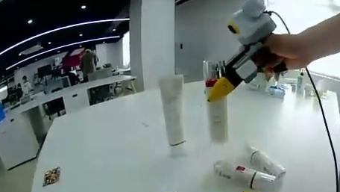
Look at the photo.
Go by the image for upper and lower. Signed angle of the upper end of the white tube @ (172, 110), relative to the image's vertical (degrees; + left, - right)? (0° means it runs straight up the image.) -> 5
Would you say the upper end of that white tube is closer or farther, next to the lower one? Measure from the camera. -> closer
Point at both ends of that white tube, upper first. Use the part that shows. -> (170, 75) and (176, 145)
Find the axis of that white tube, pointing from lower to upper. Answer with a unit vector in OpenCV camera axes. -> (-0.09, -0.98, -0.18)
